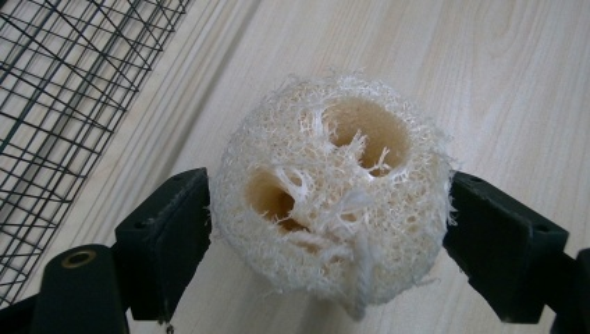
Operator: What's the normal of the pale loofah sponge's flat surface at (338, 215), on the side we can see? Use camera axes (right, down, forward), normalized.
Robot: x=-0.10, y=-0.42, z=-0.90
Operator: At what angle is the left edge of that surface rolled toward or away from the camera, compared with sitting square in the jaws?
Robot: 6° away.
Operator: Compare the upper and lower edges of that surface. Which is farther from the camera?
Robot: Upper.
